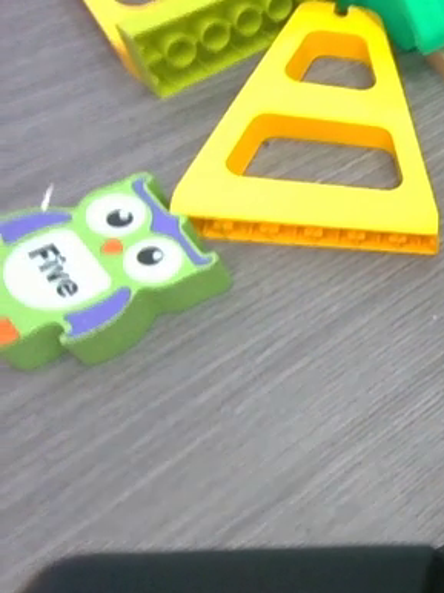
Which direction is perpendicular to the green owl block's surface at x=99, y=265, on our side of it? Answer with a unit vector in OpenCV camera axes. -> x=-0.23, y=-0.50, z=-0.84
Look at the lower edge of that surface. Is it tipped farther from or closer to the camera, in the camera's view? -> closer to the camera
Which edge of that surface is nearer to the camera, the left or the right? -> the right edge
